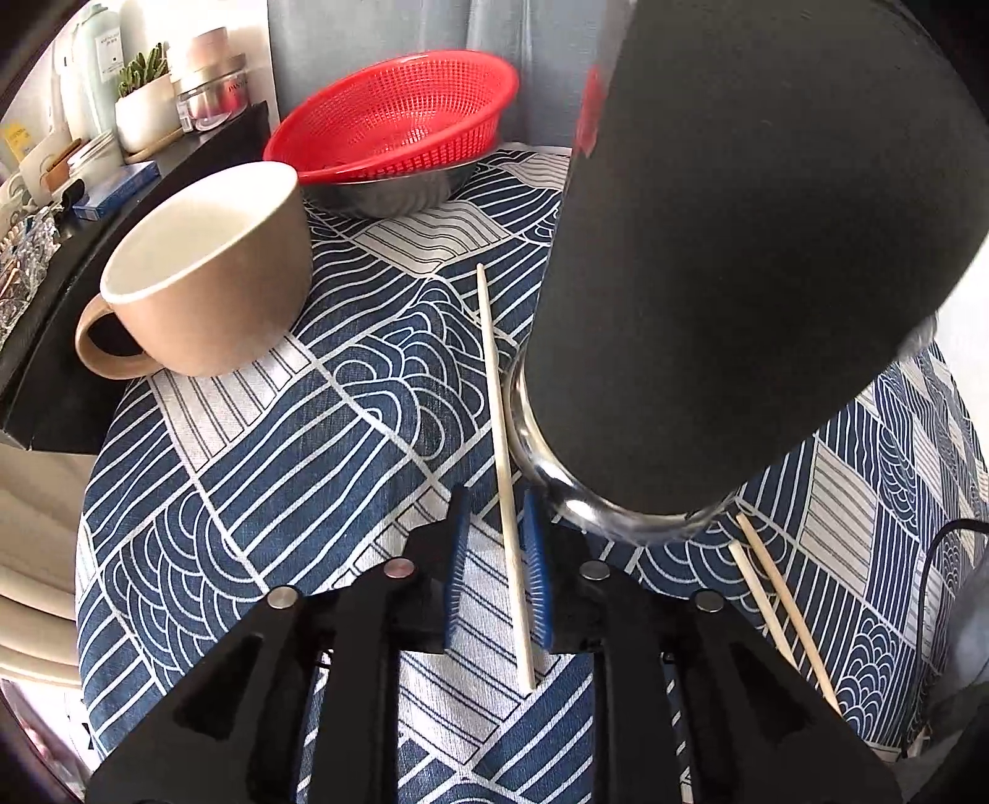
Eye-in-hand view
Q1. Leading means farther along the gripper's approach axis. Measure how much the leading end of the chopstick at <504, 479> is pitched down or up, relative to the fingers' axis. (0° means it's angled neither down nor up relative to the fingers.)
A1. up by 44 deg

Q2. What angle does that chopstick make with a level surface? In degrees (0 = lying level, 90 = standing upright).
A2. 1 deg

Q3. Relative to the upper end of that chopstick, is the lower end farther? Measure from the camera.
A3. no

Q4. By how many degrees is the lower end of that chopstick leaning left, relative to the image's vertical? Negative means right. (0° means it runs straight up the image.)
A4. -6

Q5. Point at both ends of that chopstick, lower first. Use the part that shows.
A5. <528, 693> and <479, 263>

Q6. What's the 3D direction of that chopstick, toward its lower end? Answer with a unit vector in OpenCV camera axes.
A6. [0.10, 0.86, -0.51]

